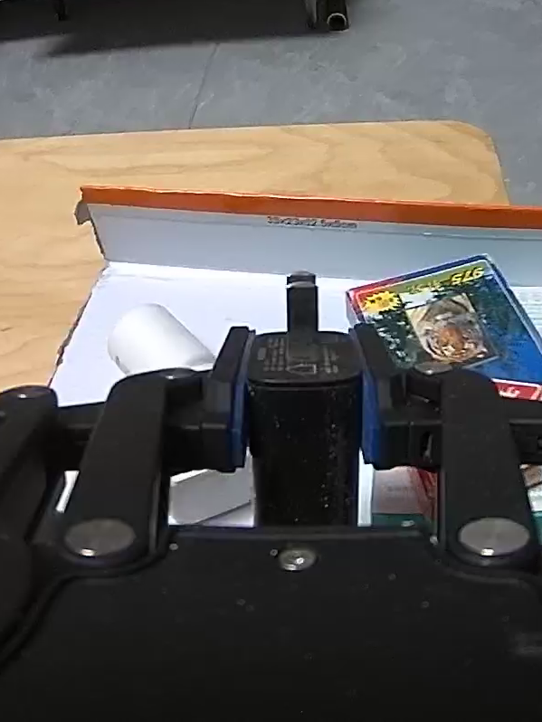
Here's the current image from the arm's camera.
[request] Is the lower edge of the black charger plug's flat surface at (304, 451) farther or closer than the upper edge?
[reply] Farther
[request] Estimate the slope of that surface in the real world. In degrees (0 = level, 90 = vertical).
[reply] 63 deg
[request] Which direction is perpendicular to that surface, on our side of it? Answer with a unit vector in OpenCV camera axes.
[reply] x=-0.02, y=0.47, z=-0.88
